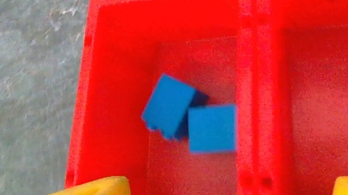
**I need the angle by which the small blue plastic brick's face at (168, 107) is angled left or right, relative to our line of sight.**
28° left

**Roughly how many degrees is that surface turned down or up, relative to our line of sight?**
8° up

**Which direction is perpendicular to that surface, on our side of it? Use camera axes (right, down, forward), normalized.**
[-0.45, -0.15, -0.88]

